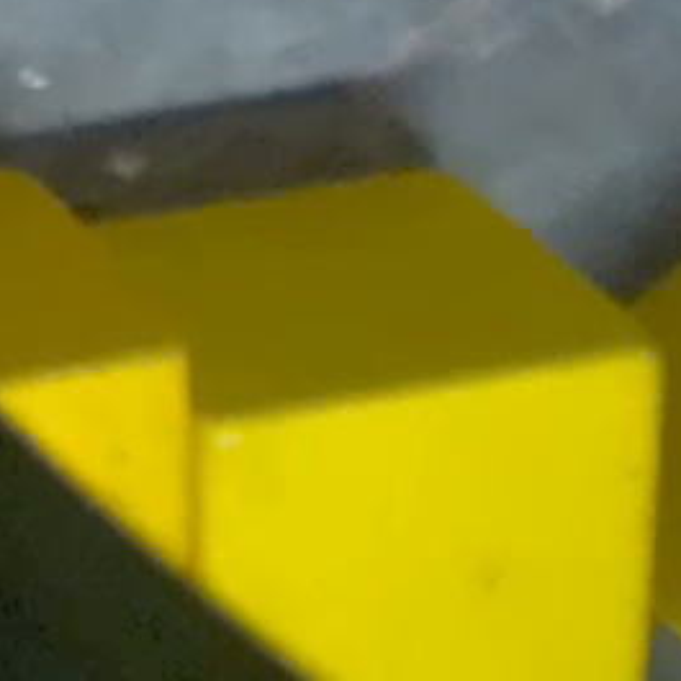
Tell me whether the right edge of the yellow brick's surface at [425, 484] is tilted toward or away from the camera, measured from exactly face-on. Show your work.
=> Normal (right, down, forward): (0.60, 0.58, -0.55)
Result: Away
